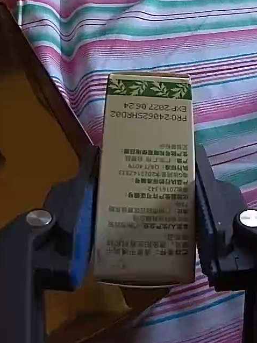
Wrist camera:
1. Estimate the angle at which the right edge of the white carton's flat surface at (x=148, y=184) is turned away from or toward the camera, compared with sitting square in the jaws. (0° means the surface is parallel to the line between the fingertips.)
Away by 1°.
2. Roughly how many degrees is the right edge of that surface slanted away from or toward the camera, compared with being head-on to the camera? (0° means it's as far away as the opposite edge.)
Away by 3°.
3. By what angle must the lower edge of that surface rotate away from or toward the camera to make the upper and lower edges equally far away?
Turn it away from the camera by 12°.
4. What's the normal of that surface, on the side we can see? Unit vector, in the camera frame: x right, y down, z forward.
x=0.00, y=-0.25, z=-0.97
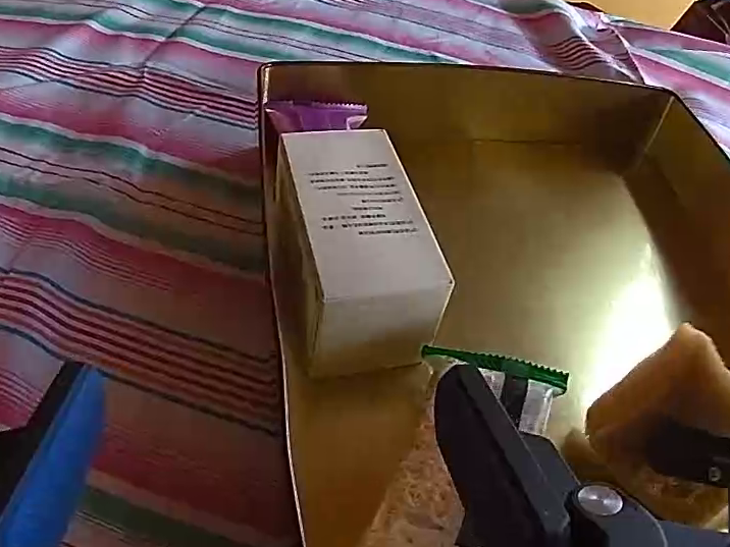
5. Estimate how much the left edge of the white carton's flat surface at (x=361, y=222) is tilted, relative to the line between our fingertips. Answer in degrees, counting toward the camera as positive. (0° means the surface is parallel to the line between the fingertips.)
2
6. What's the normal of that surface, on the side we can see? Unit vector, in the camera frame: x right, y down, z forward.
x=0.17, y=-0.65, z=-0.74
